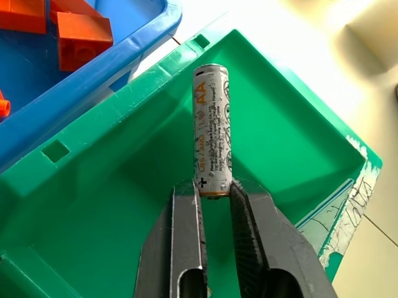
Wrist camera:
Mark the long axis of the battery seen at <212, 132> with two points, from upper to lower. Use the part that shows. <208, 64> and <216, 196>
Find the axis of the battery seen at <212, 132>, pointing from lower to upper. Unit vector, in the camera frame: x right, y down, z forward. x=-0.05, y=-0.96, z=0.28
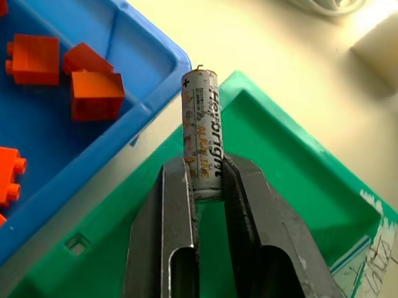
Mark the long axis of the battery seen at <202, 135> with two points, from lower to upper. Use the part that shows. <206, 201> and <199, 68>
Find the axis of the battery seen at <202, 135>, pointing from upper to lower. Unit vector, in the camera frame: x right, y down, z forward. x=0.04, y=0.90, z=-0.43
